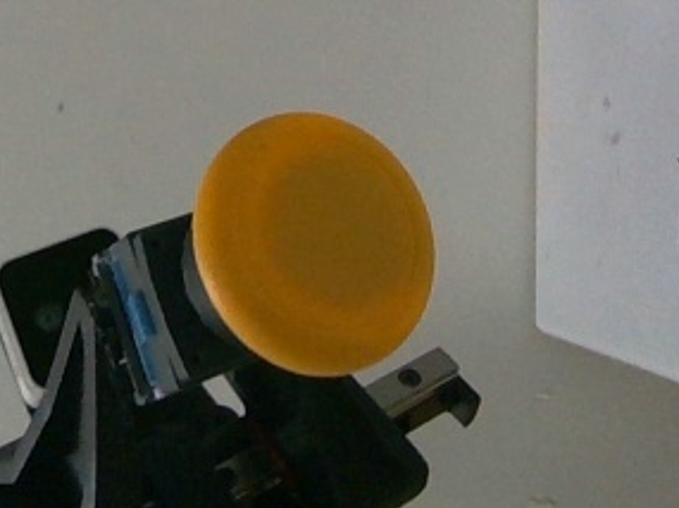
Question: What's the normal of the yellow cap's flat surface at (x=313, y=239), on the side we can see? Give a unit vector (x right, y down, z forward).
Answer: x=0.18, y=-0.26, z=-0.95

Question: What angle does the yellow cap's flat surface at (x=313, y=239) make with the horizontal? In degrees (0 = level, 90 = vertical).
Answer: 88°

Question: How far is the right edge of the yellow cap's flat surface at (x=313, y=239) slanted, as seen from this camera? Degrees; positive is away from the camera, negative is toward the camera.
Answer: 10

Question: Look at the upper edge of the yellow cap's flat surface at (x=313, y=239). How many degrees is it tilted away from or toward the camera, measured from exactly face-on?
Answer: 16° away

